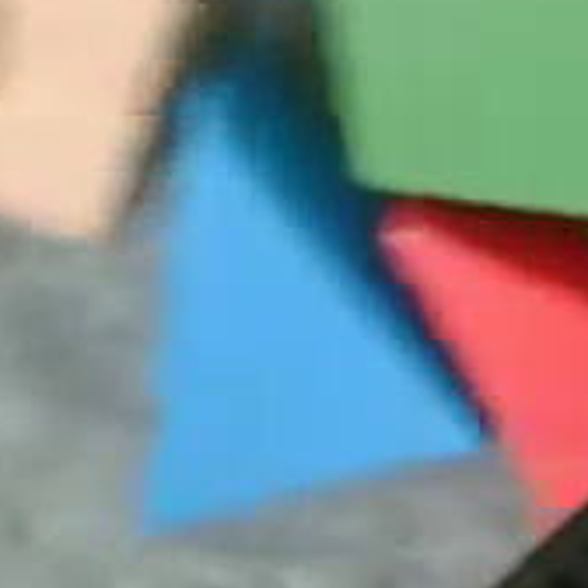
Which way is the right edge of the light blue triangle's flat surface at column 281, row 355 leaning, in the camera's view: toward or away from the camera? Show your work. Normal (right, down, forward): x=-0.36, y=0.64, z=-0.68
Result: toward
